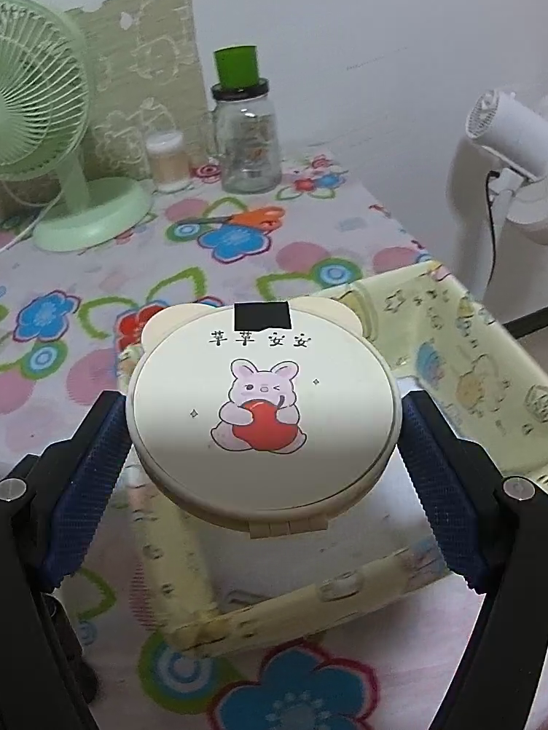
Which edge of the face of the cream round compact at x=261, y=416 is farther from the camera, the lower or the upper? Upper.
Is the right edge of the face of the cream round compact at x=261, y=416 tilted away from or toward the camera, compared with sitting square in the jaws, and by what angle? Away by 1 degree.
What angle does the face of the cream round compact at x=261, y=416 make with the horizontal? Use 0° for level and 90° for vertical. 8 degrees.
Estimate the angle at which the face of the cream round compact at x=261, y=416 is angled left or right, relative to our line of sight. Right by 1 degree.
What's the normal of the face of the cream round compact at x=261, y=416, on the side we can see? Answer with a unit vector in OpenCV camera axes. [0.03, -0.66, -0.75]
